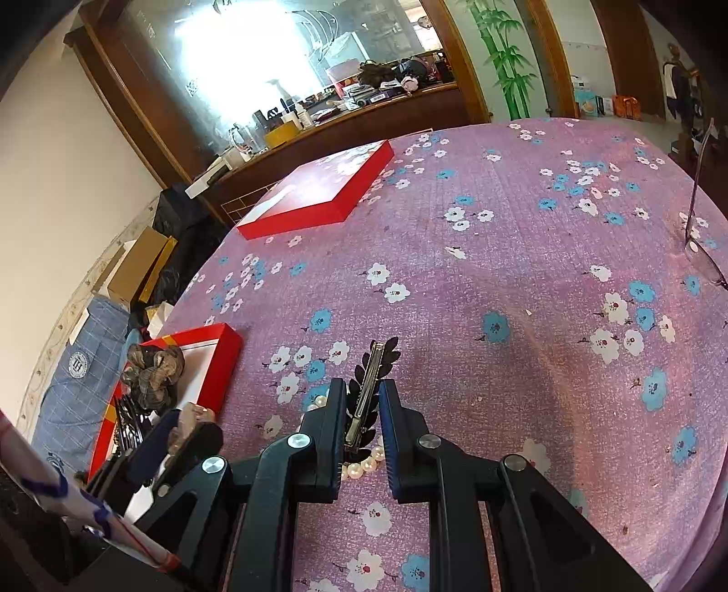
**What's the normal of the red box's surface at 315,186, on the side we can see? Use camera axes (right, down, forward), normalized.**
[-0.38, -0.64, -0.66]

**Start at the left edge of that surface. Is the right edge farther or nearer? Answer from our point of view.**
Nearer.

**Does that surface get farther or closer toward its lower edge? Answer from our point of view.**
Closer.

